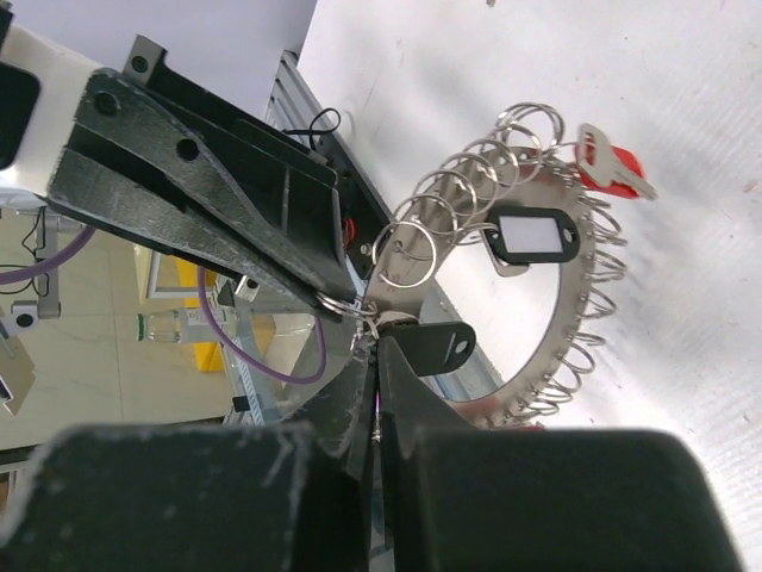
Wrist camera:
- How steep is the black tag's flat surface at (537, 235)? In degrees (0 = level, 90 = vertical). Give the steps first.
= Normal (right, down, forward): [0.41, -0.12, -0.90]
Up: [-0.82, -0.01, -0.57]
Result: 80°.
